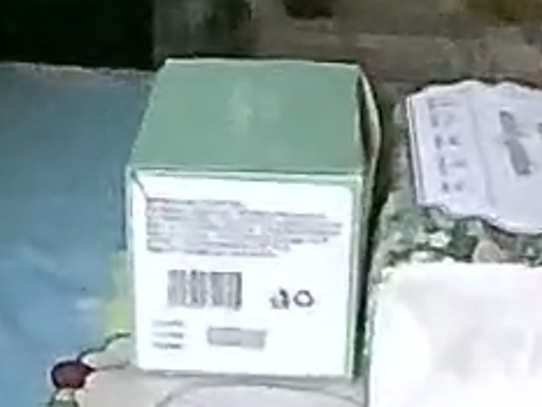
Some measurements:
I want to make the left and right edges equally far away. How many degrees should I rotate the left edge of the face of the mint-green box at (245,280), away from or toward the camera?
Turn it toward the camera by 5°.
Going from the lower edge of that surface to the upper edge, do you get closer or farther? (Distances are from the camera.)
Closer.
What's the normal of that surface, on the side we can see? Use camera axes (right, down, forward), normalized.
(-0.06, 0.39, -0.92)
